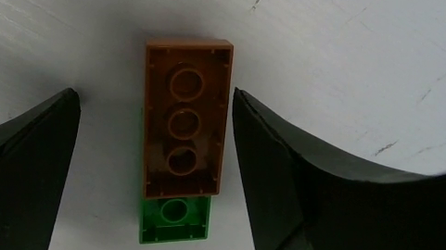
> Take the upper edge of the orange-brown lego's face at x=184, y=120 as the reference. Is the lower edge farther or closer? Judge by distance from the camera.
farther
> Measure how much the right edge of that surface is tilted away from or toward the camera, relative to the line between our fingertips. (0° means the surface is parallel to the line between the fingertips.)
0°
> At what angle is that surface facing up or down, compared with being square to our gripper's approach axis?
up by 34°
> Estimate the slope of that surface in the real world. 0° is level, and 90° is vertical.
9°
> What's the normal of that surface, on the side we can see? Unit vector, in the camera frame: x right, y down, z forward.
x=0.13, y=0.46, z=-0.88
